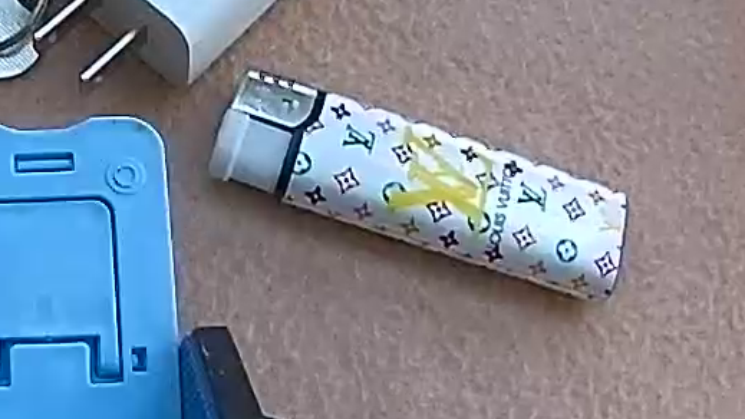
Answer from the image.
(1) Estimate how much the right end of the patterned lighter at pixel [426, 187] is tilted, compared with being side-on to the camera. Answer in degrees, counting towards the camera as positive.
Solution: -9
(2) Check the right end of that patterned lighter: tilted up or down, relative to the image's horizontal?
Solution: Down
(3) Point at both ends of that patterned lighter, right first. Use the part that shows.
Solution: [624, 261] and [224, 115]
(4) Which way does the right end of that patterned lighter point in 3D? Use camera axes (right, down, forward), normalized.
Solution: (0.94, 0.34, 0.09)
